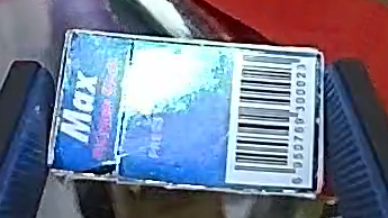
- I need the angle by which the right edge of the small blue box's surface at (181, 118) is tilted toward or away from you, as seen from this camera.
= 5 degrees toward.
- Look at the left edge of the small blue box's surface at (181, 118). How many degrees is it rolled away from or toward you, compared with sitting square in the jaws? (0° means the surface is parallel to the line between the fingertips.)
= 5 degrees away.
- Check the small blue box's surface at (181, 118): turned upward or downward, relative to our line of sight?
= Up.
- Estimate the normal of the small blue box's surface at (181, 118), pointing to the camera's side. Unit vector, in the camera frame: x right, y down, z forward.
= x=-0.06, y=-0.31, z=-0.95
